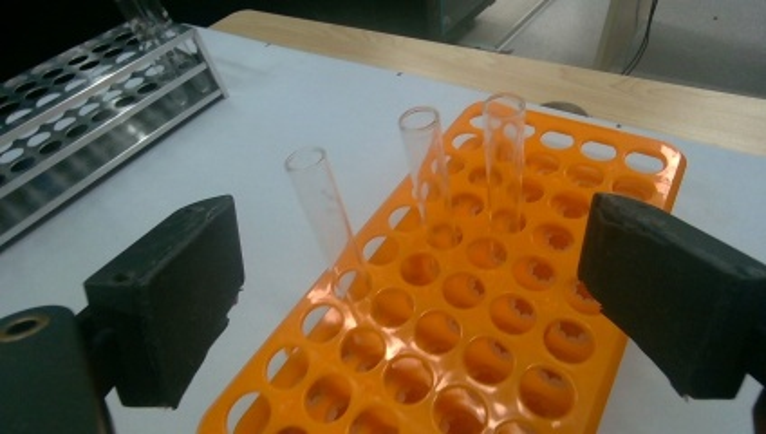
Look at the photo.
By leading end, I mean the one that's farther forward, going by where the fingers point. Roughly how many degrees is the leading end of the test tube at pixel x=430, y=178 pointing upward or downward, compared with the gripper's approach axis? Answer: Downward by 57 degrees
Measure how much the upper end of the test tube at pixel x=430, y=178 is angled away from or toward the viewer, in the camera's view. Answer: Toward the viewer by 48 degrees
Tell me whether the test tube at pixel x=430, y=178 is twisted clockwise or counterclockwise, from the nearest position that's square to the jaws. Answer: Counterclockwise
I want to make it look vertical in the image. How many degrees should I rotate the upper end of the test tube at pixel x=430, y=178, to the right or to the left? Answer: Turn it to the right by 11 degrees
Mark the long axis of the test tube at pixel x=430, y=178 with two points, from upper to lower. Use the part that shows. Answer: x=416, y=107 and x=443, y=248
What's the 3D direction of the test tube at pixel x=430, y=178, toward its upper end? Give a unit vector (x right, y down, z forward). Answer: [-0.23, -0.61, -0.76]
